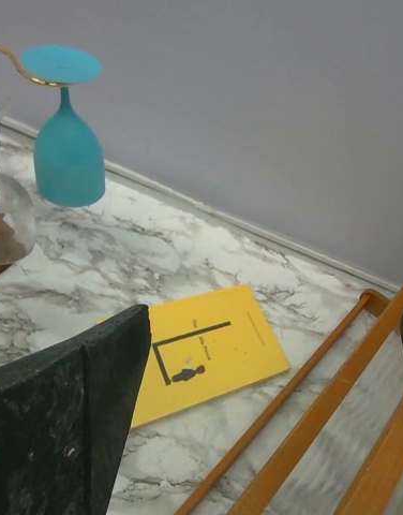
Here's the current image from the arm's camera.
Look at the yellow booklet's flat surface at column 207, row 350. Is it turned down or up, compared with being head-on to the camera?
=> Up
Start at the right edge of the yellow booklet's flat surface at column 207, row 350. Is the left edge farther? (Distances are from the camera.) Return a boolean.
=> False
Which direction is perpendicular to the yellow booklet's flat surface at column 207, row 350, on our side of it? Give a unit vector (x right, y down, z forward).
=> (0.13, -0.63, -0.77)
